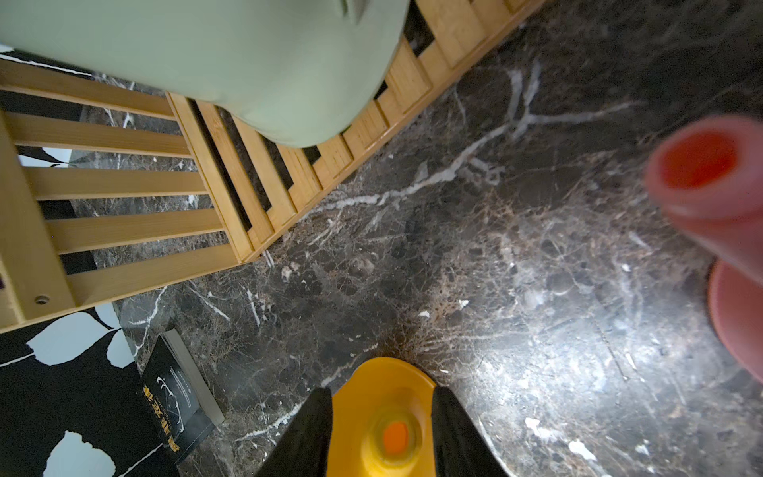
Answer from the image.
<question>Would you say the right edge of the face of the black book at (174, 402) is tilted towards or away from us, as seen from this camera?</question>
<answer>Towards.</answer>
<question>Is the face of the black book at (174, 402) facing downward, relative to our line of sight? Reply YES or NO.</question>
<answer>YES</answer>
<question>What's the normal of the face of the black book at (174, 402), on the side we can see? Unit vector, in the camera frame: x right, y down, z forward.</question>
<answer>(-0.47, 0.18, -0.86)</answer>
